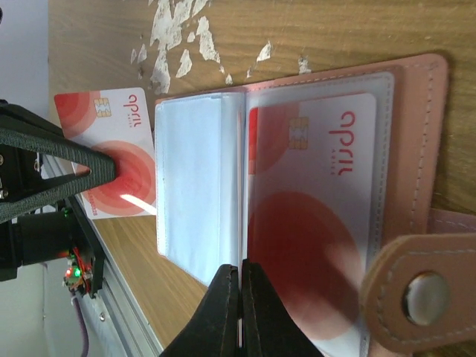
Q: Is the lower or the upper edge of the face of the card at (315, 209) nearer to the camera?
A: upper
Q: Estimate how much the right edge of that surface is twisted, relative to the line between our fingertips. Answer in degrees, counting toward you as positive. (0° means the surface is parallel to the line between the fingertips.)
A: 47
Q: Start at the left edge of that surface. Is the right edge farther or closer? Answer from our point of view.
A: closer
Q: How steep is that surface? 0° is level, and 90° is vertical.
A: 2 degrees
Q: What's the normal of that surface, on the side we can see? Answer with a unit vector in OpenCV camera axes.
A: [-0.73, 0.08, -0.68]
